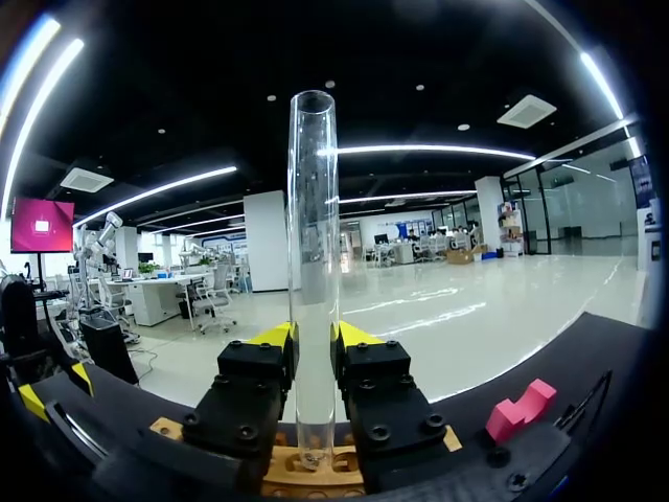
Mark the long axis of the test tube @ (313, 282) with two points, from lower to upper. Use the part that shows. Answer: (315, 469) and (314, 91)
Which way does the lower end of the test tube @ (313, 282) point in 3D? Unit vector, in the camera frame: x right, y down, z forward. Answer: [0.00, 1.00, -0.02]
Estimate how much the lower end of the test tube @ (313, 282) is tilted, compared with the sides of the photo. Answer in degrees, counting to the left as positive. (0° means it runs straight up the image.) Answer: 0
